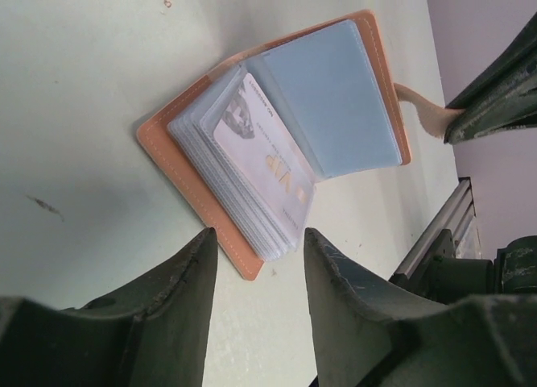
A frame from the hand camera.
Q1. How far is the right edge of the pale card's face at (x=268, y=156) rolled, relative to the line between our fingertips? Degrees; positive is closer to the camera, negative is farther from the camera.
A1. -54

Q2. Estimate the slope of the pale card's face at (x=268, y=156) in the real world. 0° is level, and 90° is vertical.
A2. 7°

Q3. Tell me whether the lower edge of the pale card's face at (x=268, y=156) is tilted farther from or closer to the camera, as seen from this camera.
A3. closer to the camera

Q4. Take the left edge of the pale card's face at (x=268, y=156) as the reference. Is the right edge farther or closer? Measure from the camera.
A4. farther

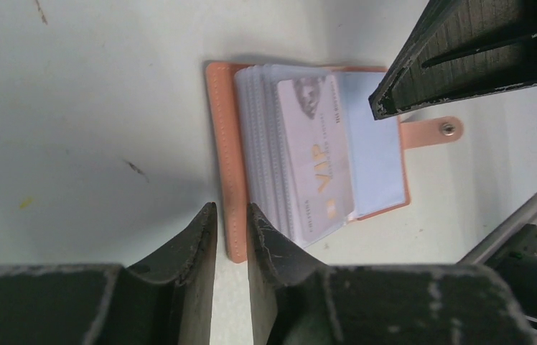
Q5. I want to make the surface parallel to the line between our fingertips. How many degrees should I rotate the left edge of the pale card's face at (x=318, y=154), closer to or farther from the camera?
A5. turn it farther from the camera by 38°

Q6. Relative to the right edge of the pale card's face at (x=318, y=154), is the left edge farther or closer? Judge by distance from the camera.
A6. closer

